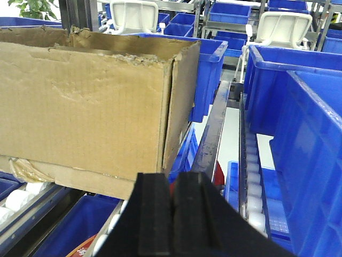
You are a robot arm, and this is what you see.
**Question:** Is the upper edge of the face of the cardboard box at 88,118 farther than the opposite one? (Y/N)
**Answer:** N

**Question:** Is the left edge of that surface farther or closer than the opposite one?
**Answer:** Farther.

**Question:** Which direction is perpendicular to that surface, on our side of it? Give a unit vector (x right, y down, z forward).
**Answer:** [-0.20, 0.38, -0.90]

